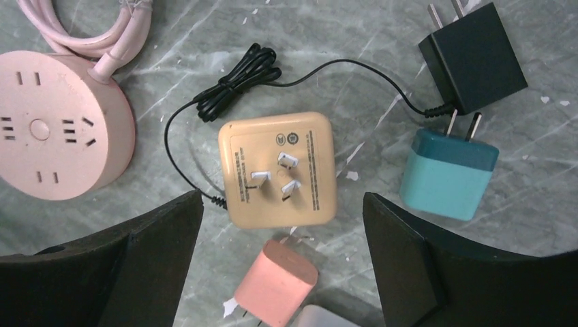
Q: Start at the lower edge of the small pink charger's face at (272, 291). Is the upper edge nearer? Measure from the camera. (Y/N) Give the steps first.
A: Normal (right, down, forward): [-0.19, 0.15, -0.97]
Result: Y
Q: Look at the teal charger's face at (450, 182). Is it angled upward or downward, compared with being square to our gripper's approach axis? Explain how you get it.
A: Normal (right, down, forward): [-0.21, 0.30, -0.93]
Fingers: [0.02, -0.77, 0.64]
Result: Up
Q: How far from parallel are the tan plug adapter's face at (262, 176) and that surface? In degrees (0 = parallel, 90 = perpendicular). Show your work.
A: Normal (right, down, forward): [-0.09, 0.16, -0.98]
Other normal: [-0.21, 0.30, -0.93]
Result: 11°
